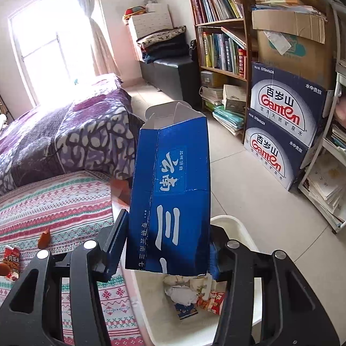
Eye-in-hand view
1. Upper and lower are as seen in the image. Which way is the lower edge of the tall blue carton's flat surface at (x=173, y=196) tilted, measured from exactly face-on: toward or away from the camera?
Toward the camera.
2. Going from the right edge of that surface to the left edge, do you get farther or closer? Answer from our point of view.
Farther.
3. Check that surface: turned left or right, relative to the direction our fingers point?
Left.
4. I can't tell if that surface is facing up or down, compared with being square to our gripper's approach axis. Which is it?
Up.
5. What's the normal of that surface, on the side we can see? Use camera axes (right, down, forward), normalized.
x=-0.39, y=-0.32, z=-0.86
